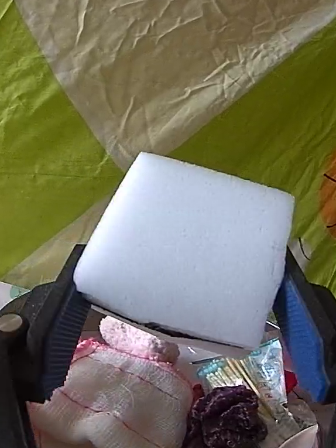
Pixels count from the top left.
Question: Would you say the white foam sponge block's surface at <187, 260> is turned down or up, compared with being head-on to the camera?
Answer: Up

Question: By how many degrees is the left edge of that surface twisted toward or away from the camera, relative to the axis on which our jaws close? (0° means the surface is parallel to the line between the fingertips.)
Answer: 0 degrees

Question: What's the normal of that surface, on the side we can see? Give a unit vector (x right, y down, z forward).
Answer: x=-0.03, y=-0.43, z=-0.90

